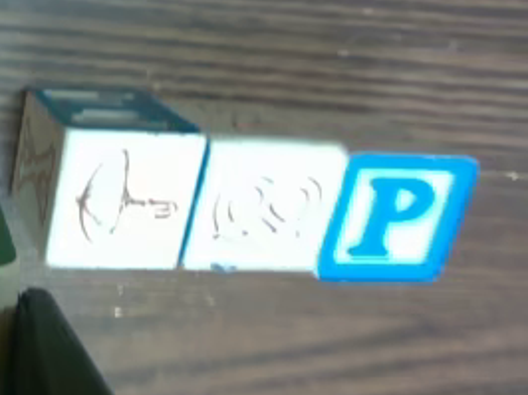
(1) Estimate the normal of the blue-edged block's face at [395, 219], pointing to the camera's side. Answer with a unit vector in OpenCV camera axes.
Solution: x=0.54, y=0.42, z=-0.73
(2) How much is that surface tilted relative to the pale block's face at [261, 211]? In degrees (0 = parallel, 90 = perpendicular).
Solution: 2 deg
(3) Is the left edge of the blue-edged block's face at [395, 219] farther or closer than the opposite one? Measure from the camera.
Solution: closer
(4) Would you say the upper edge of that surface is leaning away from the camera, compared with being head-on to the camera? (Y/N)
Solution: N
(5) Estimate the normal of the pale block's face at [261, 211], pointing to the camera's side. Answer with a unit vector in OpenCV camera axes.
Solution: x=0.53, y=0.40, z=-0.75
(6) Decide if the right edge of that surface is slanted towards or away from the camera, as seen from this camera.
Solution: away
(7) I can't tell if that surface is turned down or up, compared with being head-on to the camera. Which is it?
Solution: down
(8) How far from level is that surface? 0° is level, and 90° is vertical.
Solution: 1 deg
